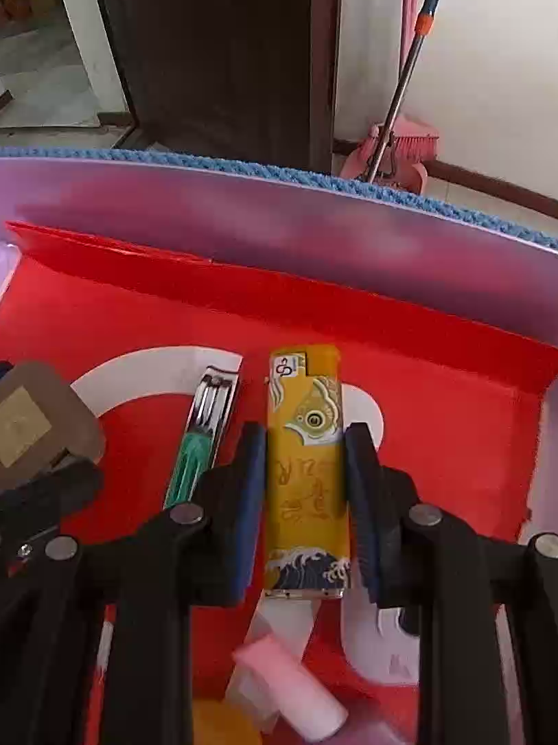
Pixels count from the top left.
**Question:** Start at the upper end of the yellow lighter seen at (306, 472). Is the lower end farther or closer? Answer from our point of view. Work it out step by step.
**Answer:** Ends: lower (308, 599); upper (304, 344)
Axis, upper to lower (right, down, forward): [-0.02, 0.90, -0.43]
Result: closer

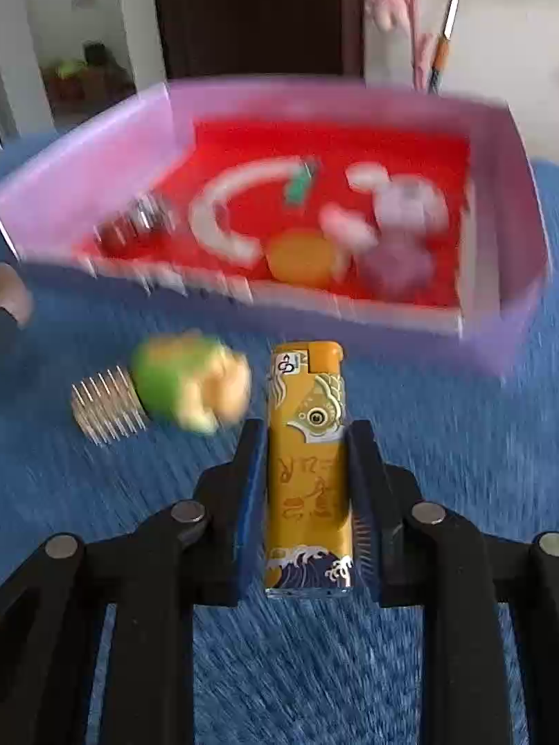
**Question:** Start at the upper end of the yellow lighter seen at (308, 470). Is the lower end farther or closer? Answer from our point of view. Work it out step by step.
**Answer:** Ends: lower (313, 596); upper (303, 342)
Axis, upper to lower (right, down, forward): [0.00, 0.85, -0.53]
Result: closer

